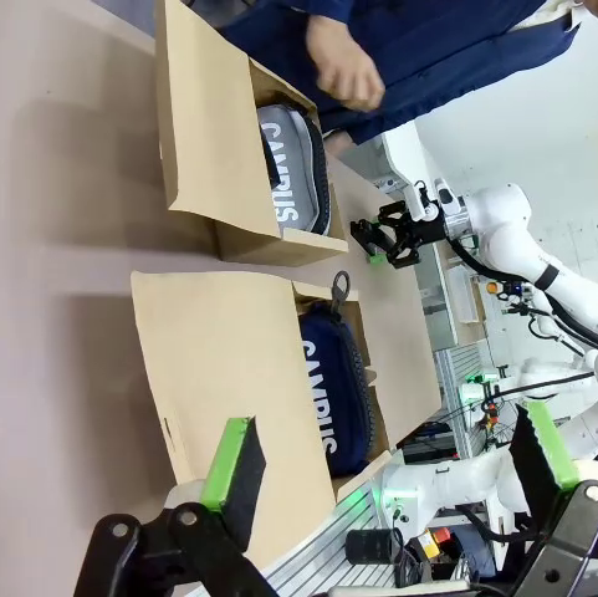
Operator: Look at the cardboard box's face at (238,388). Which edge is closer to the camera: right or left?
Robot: the left edge
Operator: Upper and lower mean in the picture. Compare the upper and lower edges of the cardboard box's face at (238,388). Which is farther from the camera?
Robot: the upper edge
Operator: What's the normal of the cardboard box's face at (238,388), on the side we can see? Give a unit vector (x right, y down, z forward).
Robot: (0.82, -0.26, -0.51)
